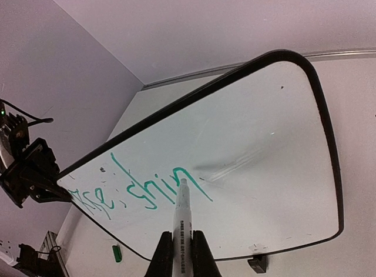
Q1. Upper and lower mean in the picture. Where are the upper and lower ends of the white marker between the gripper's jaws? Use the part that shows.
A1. (183, 179) and (181, 276)

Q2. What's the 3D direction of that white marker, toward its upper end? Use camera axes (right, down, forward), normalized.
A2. (-0.01, -0.27, 0.96)

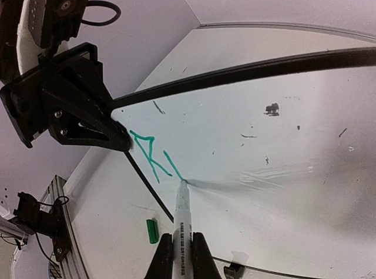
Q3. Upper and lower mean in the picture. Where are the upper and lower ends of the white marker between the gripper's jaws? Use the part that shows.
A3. (182, 180) and (182, 278)

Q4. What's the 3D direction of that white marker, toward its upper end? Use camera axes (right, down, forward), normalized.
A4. (-0.02, -0.38, 0.92)

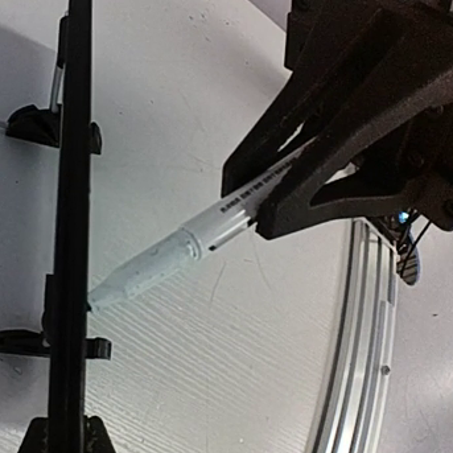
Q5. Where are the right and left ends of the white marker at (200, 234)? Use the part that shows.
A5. (306, 155) and (91, 309)

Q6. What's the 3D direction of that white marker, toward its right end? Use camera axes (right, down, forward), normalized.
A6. (0.75, -0.54, 0.38)

